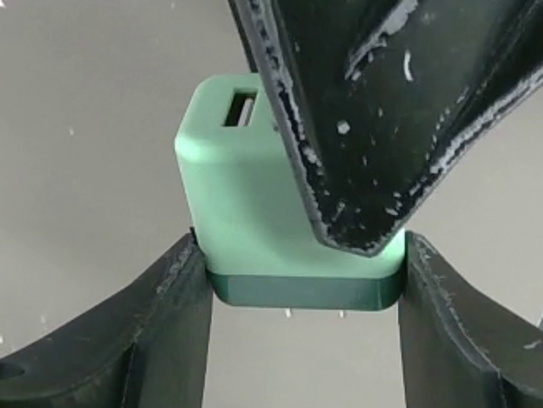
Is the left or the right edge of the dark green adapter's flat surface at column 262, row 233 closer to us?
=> right
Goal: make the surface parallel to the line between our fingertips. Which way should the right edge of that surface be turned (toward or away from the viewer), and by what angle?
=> turn it away from the viewer by 4 deg
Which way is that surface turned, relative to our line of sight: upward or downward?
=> down
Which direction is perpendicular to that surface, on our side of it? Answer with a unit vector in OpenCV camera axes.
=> x=-0.12, y=0.67, z=-0.74
